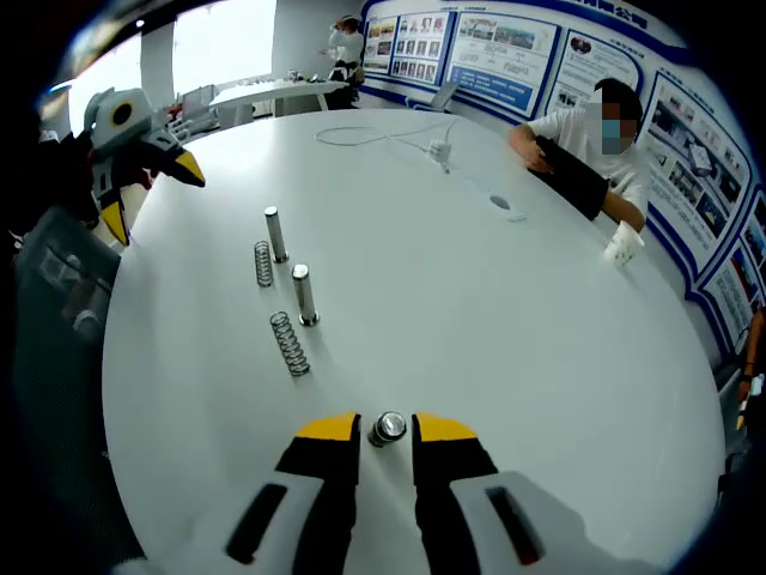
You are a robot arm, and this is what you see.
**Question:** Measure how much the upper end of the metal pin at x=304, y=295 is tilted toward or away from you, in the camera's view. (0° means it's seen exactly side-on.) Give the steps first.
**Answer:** Ends: upper x=298, y=264; lower x=310, y=325
Axis, lower to upper (right, down, forward): [0.13, -0.63, -0.76]
Result: 53 degrees toward me

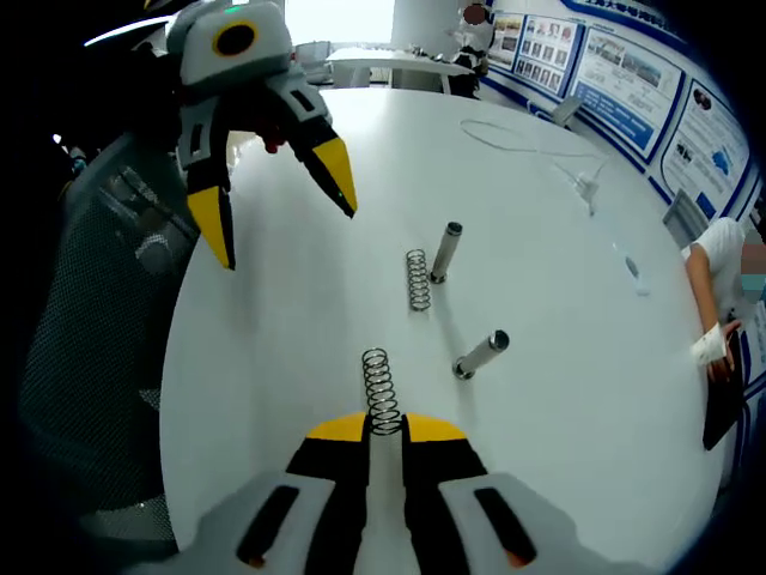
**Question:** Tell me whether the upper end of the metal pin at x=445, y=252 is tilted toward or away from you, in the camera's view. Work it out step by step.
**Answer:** Ends: upper x=456, y=222; lower x=434, y=283
Axis, lower to upper (right, down, forward): [0.04, -0.53, -0.85]
Result: toward me

